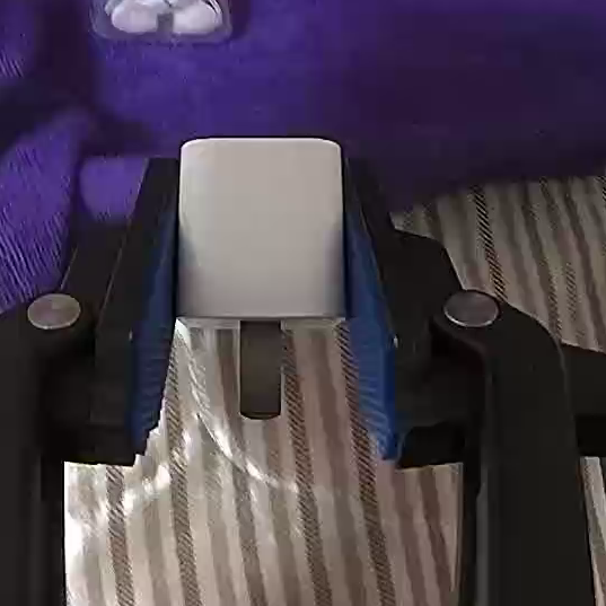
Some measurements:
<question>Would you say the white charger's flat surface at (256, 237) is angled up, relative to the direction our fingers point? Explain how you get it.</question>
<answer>Normal (right, down, forward): [0.16, -0.02, -0.99]
Fingers: [-0.07, -0.64, 0.76]
Result: yes</answer>
